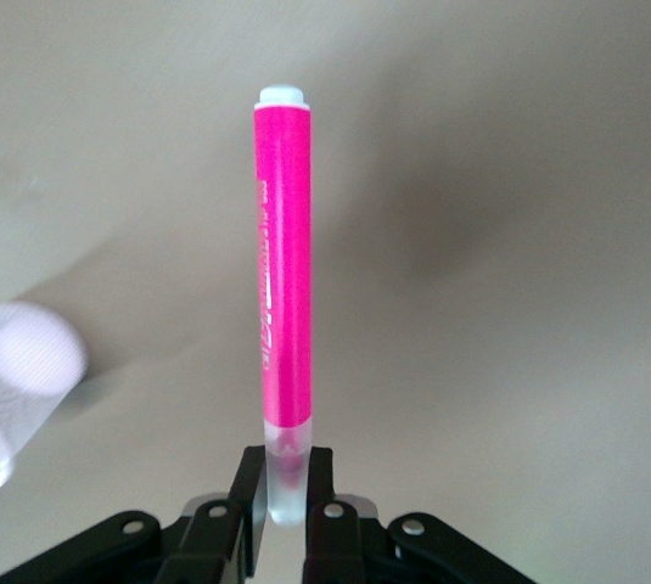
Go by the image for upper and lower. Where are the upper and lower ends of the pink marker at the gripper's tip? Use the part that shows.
(282,85) and (289,525)

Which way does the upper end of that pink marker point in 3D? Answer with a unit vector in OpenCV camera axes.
[0.01, -0.97, -0.26]

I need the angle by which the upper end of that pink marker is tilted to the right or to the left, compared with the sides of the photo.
1° left

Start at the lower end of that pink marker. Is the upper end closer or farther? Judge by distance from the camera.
closer

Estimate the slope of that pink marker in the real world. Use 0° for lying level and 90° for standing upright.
15°

